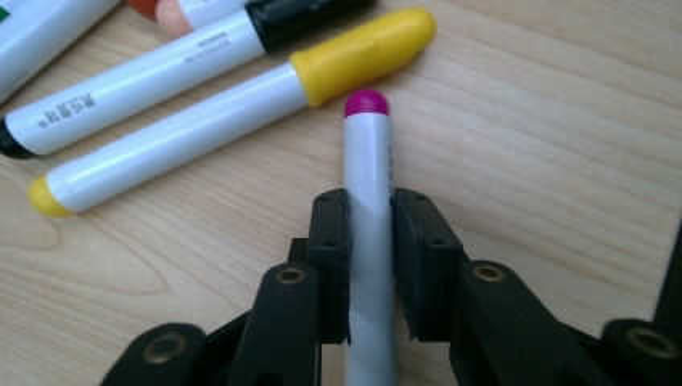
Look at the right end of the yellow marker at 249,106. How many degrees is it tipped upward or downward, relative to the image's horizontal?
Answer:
25° upward
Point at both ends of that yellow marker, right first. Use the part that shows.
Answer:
434,20 and 36,207
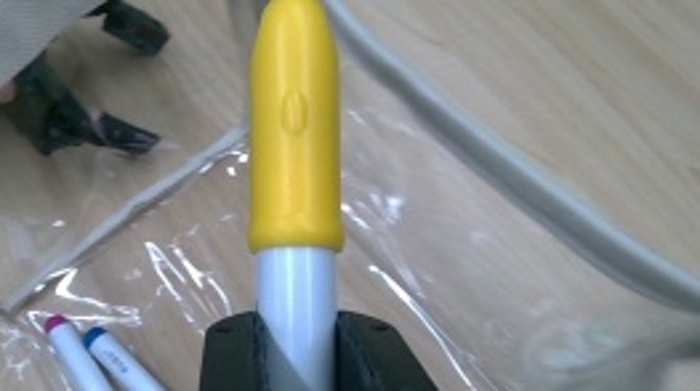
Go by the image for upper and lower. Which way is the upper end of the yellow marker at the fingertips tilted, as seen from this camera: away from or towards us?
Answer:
Away from us
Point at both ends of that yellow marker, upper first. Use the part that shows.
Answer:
295,0 and 298,250
